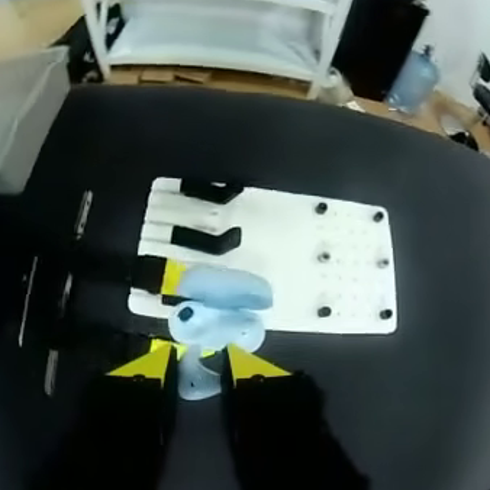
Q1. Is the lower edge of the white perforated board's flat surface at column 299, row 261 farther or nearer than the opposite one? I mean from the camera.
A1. Nearer.

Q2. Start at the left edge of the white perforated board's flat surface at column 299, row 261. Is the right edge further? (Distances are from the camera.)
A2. Yes.

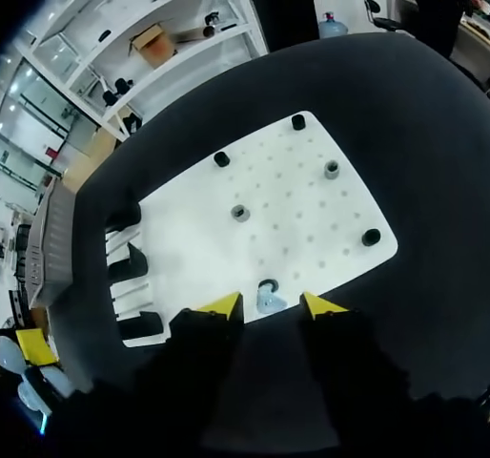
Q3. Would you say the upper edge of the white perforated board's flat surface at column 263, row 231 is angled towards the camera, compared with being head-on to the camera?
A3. No.

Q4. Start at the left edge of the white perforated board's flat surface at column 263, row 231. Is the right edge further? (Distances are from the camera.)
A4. No.

